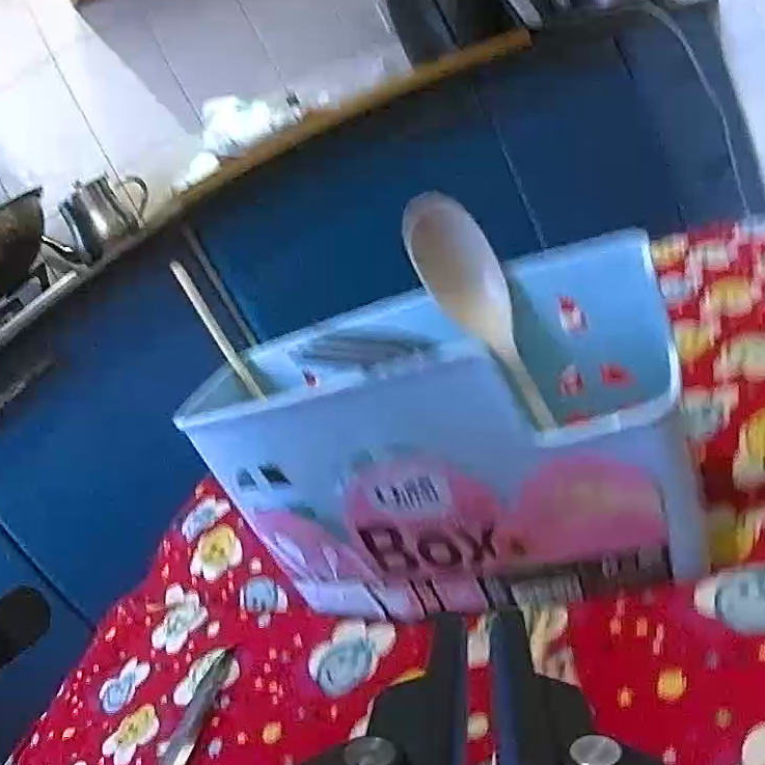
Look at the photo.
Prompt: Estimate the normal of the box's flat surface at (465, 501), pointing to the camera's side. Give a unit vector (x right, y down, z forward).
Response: x=-0.30, y=0.49, z=-0.82

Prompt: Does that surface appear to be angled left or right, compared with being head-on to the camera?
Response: left

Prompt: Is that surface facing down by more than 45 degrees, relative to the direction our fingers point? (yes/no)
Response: no

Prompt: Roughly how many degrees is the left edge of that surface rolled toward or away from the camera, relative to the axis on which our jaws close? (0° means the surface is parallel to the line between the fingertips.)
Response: 11 degrees away

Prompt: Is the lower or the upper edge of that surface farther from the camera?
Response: lower

